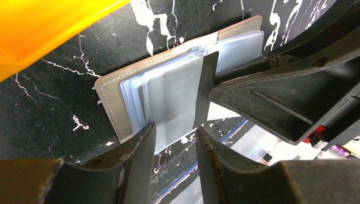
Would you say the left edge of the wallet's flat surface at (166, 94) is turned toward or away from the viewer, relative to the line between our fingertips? toward
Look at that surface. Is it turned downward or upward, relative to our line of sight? down
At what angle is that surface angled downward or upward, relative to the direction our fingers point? up by 8°
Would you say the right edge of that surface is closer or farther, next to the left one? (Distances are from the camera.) farther
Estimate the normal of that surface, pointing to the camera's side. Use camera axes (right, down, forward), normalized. [0.51, 0.58, -0.64]
